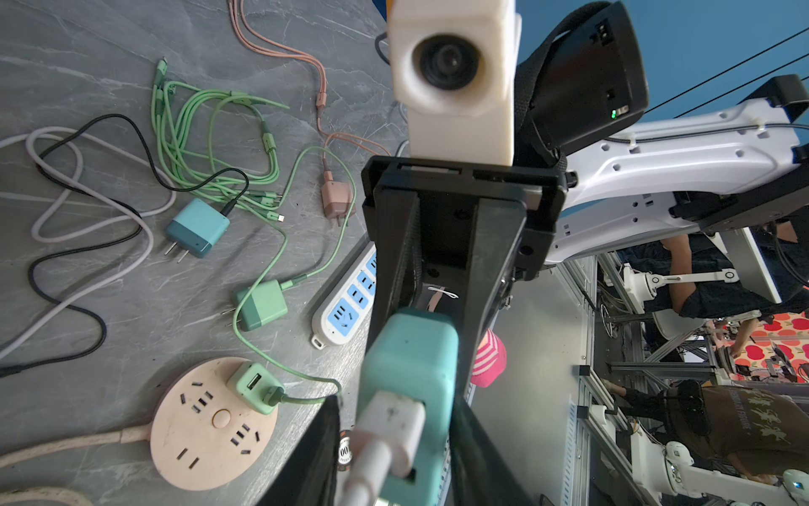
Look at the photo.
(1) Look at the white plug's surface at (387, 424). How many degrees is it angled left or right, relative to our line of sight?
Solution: right by 5°
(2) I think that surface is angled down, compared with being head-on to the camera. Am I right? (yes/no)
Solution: no
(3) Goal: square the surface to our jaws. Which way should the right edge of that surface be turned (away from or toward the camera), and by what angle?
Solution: turn it toward the camera by 5°
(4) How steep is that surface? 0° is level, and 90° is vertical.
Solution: 55°
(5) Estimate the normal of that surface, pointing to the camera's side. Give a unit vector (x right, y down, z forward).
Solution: [0.10, -0.92, -0.39]
